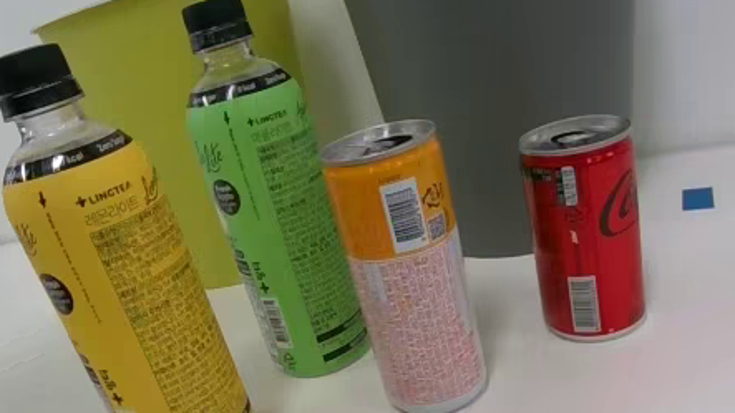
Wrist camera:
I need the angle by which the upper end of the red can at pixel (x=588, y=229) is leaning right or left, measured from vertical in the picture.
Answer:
Left by 6°
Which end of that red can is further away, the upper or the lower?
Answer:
Lower
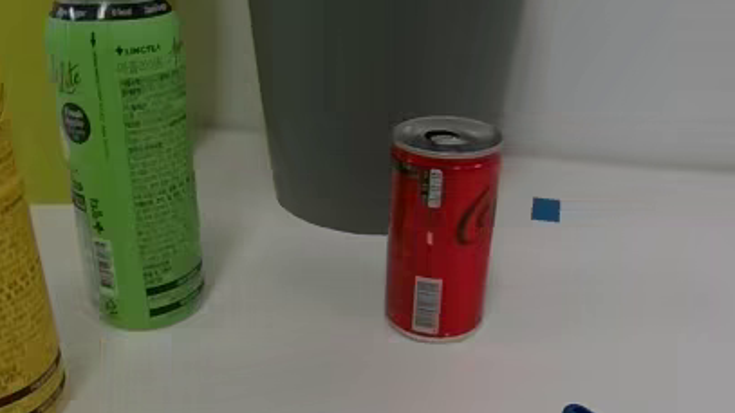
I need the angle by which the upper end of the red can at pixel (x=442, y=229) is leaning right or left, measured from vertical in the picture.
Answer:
Right by 6°
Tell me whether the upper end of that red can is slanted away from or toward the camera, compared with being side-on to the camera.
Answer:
Toward
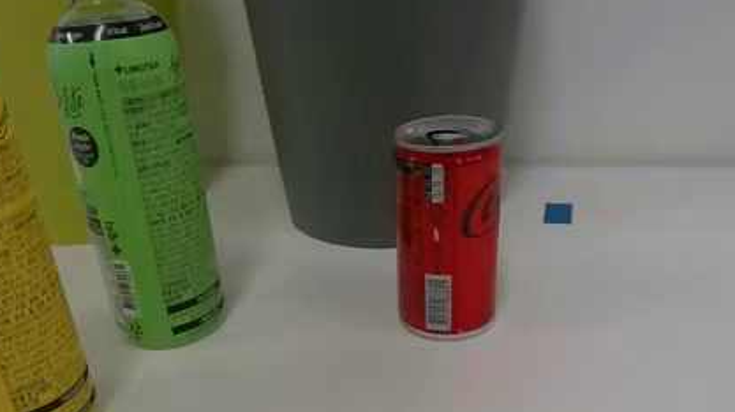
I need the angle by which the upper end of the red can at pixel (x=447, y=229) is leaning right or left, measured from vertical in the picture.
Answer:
0°
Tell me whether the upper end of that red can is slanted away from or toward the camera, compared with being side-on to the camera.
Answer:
Toward
